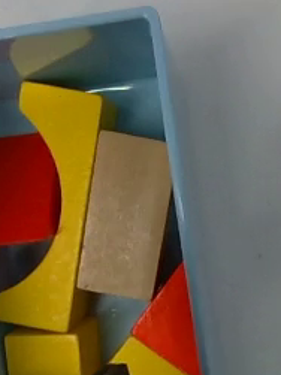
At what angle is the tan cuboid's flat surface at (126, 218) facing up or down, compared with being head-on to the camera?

3 deg down

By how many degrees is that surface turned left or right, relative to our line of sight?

11 deg left

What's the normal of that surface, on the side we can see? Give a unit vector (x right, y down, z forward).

(-0.16, -0.01, -0.99)

